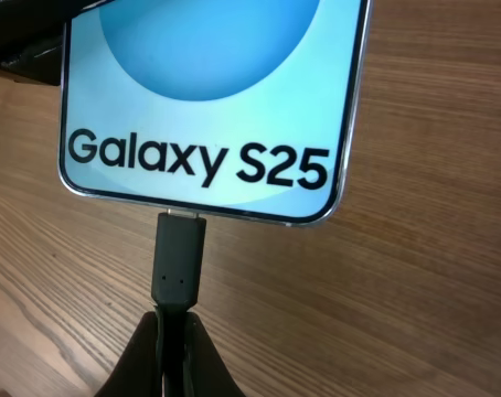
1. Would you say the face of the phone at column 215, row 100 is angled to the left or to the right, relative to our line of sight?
Left.
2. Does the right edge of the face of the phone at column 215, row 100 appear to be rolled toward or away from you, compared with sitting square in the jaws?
Toward.
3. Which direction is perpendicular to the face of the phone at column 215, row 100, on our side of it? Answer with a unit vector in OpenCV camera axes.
[-0.08, 0.09, -0.99]
